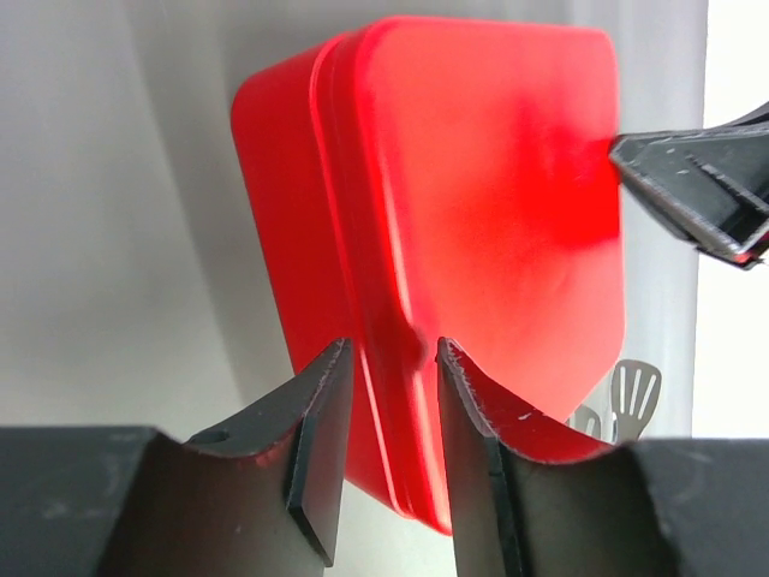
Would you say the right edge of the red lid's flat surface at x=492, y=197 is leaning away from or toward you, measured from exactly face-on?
Away from me
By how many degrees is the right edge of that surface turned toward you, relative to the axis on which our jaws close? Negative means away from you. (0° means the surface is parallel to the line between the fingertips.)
-45
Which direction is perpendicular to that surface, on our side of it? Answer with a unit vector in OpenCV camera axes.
[0.68, 0.06, -0.73]
